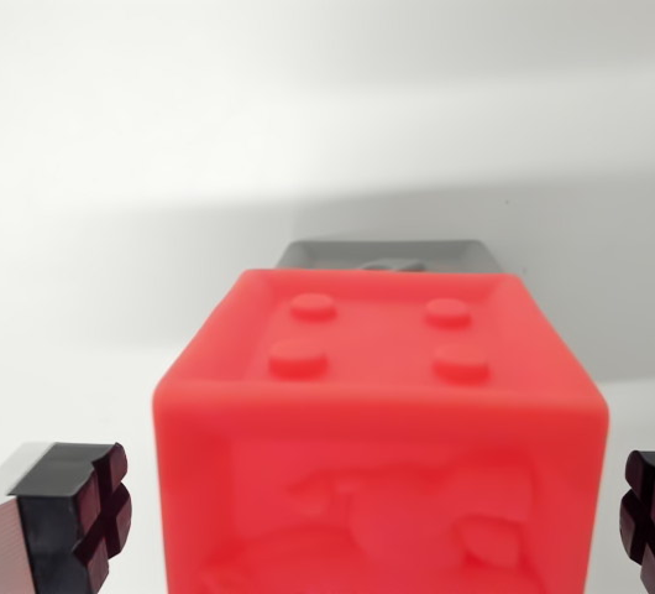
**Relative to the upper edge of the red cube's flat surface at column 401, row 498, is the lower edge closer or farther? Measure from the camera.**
farther

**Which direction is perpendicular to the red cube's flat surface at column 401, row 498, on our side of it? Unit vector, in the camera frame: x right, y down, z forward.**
x=-0.10, y=0.25, z=-0.96

